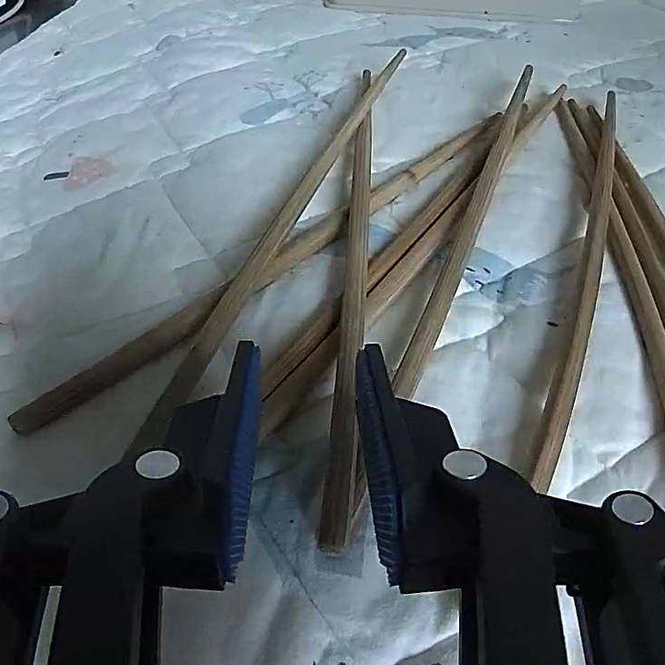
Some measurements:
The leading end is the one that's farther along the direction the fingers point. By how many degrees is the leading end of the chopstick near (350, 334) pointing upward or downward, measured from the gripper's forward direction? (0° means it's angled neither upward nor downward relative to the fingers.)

25° upward

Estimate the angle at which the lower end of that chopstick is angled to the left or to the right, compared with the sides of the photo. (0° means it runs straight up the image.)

4° to the left

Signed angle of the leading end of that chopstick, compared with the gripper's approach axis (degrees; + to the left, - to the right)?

-7

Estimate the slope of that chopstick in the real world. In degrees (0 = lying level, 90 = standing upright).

0°

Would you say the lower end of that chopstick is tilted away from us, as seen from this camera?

no

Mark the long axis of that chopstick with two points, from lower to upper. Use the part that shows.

(332, 551) and (363, 114)

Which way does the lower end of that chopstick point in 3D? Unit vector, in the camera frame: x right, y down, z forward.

(-0.08, 0.78, -0.62)

